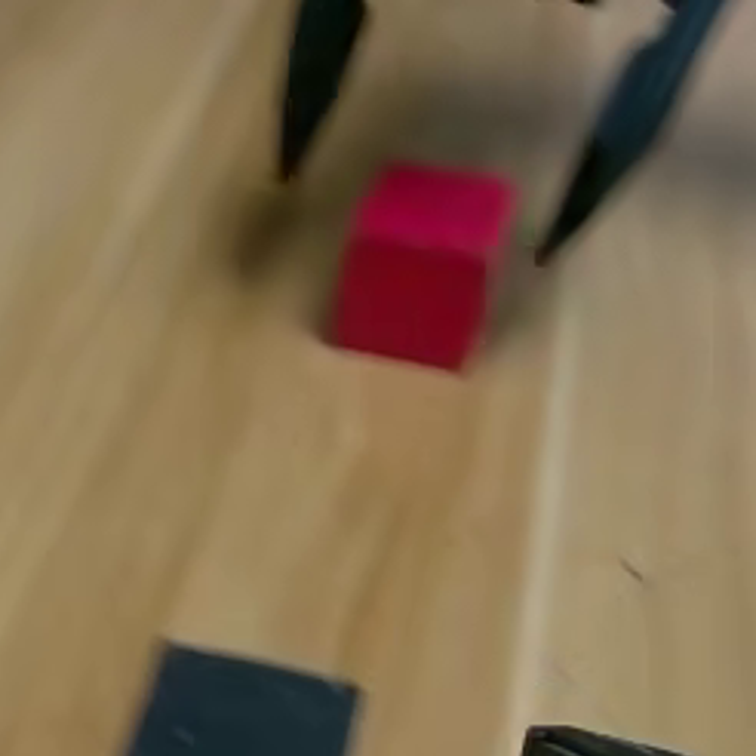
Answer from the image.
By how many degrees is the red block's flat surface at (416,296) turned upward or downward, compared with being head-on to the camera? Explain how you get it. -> Normal (right, down, forward): (-0.22, 0.48, -0.85)
Result: Downward by 26°
